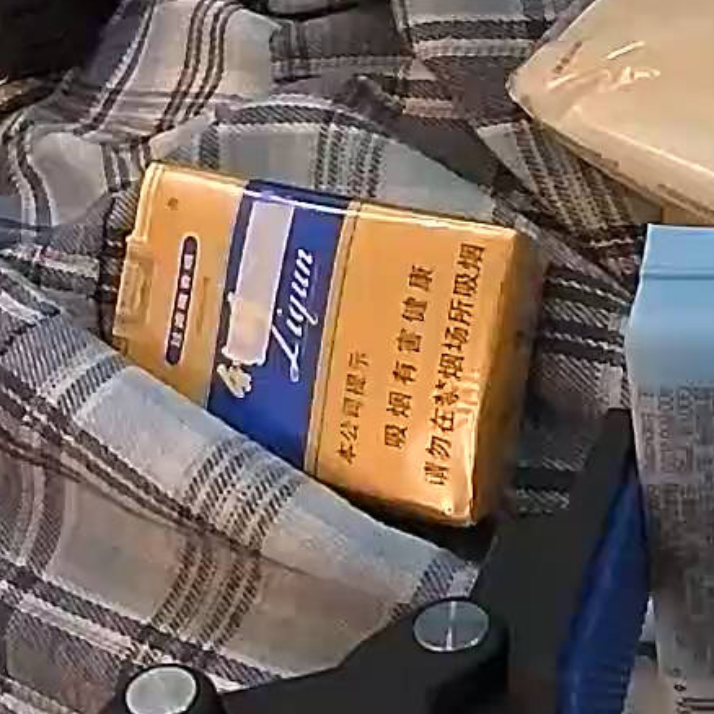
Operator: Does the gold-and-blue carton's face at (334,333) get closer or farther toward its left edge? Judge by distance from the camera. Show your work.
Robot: Normal (right, down, forward): x=-0.46, y=-0.01, z=-0.89
Result: Farther
